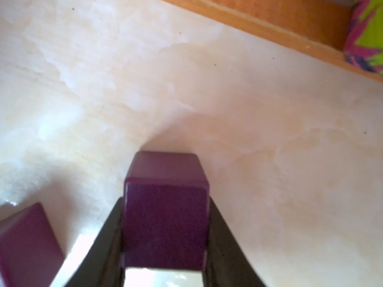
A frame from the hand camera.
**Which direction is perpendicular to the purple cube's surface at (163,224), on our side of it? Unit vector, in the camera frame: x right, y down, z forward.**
(0.13, 0.22, -0.97)

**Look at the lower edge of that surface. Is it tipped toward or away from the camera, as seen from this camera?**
Away from the camera

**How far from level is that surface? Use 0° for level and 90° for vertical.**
0°

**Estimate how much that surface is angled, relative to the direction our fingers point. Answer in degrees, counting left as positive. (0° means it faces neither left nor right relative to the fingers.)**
0

